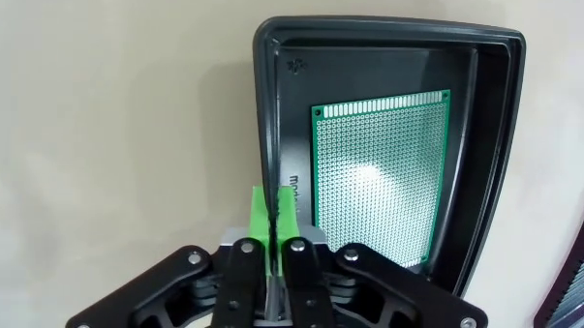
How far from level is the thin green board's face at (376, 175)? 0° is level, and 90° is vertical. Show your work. Normal (right, down, forward): [0.21, 0.43, -0.88]
Up: [0.17, 0.43, -0.88]
Result: 2 degrees
